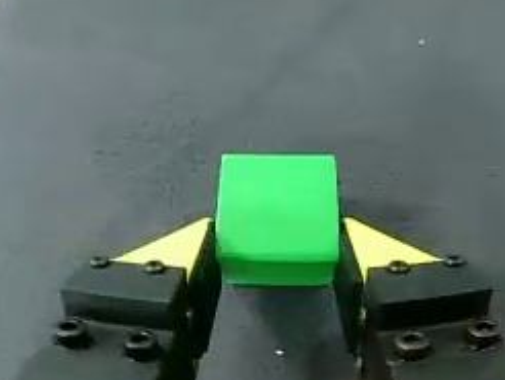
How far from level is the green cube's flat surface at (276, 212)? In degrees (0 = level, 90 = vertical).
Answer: 2 degrees
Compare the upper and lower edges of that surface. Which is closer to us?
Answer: The lower edge
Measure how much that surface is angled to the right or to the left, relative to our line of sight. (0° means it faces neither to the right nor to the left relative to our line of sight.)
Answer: 2 degrees to the left
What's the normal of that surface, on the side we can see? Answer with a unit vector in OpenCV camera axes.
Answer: x=-0.08, y=-0.43, z=-0.90
